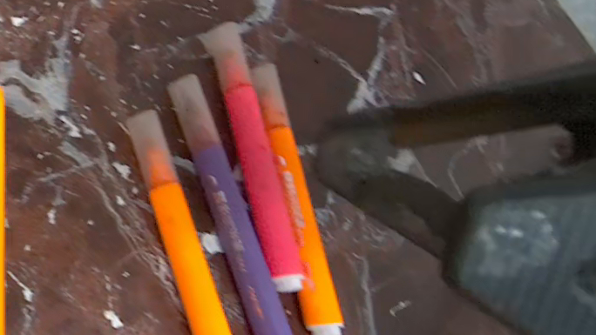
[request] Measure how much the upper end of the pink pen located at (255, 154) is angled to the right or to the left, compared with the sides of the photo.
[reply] To the left by 14 degrees
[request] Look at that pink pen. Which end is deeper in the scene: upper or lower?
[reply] The upper end
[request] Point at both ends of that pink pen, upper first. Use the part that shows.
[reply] (221, 23) and (291, 292)
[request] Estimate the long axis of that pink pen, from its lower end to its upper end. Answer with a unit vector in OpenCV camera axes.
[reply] [-0.24, -0.93, 0.27]
